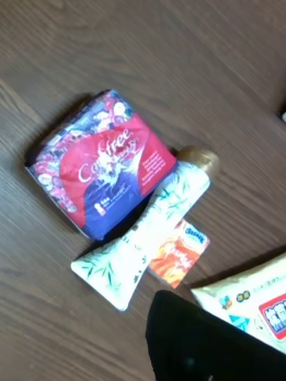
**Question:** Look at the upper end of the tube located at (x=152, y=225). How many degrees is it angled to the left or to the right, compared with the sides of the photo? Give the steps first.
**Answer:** Ends: upper (x=213, y=152); lower (x=97, y=291)
Result: 40° right

